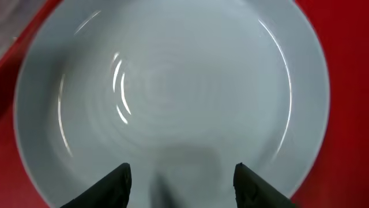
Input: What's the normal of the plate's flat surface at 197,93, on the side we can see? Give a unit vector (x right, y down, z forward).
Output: (-0.09, -0.26, -0.96)
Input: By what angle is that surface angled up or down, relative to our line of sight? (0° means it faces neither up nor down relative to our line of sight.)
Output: 18 degrees up
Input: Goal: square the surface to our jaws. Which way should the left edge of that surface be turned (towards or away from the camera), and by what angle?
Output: turn it 6 degrees towards the camera
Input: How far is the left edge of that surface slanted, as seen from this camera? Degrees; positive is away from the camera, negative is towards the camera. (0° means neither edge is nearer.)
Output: 2
